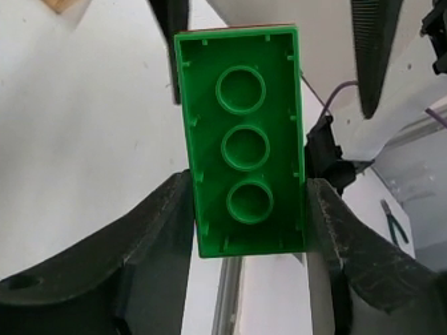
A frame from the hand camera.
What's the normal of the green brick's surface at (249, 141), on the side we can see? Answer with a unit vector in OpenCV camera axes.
(-0.08, 0.27, -0.96)

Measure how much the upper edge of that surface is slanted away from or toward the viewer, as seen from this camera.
13° toward

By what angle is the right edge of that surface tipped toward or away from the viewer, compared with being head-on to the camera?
2° toward

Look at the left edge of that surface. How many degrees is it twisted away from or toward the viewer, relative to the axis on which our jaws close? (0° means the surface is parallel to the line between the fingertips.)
1° toward

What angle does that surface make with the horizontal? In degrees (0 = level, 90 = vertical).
69°

